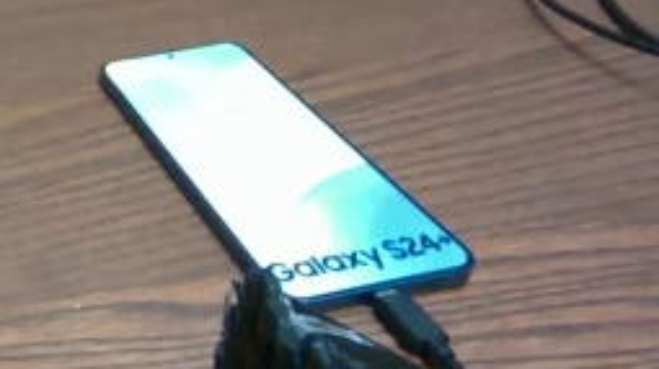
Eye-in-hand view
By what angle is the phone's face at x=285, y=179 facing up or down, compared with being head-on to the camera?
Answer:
Up by 51°
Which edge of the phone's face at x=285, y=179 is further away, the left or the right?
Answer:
Right
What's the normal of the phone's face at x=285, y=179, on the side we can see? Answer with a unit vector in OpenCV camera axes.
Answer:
x=0.20, y=-0.76, z=-0.62
